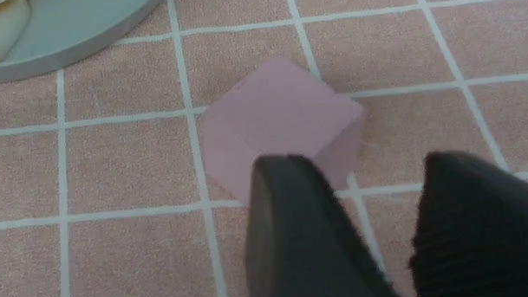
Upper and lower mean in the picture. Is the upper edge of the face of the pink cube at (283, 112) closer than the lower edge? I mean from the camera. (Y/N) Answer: N
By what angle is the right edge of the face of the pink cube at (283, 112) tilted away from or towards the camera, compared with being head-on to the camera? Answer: 2° away.
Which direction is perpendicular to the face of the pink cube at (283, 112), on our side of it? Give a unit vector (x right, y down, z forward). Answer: x=0.02, y=-0.56, z=-0.83
